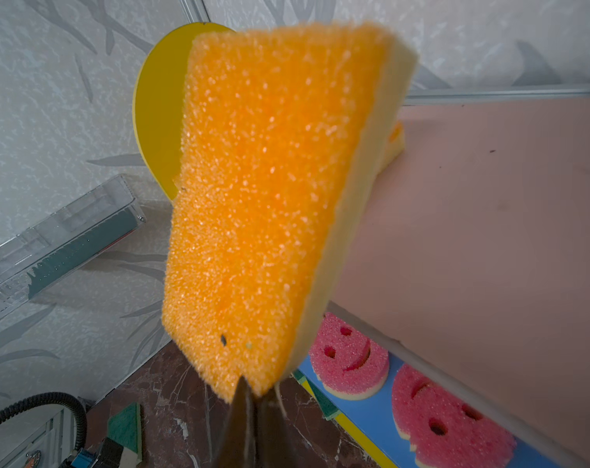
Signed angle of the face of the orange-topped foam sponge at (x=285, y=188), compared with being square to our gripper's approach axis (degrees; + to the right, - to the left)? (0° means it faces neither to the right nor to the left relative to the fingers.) -42
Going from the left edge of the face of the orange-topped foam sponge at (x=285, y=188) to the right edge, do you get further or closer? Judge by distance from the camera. closer
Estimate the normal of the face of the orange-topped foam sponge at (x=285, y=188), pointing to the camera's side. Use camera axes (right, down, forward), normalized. x=-0.51, y=0.13, z=-0.85
